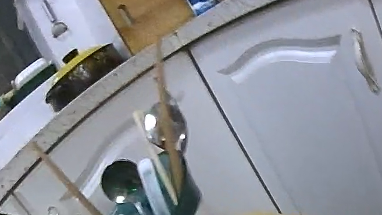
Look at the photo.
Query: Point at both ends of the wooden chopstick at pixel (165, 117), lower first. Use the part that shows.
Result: (181, 194) and (156, 40)
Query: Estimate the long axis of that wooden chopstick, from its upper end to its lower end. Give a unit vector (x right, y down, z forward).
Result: [0.19, 0.98, -0.01]
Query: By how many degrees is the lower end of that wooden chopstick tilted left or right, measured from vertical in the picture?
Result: Right by 9 degrees
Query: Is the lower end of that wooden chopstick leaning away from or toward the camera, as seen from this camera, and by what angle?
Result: 0 degrees
